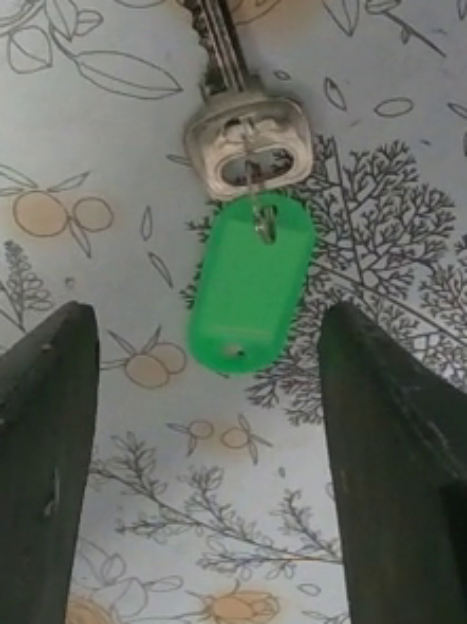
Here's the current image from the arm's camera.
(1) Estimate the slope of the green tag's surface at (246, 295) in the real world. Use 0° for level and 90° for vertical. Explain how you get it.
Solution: Normal (right, down, forward): x=0.06, y=0.64, z=-0.77
Up: x=0.04, y=0.61, z=-0.79
Result: 2 degrees.
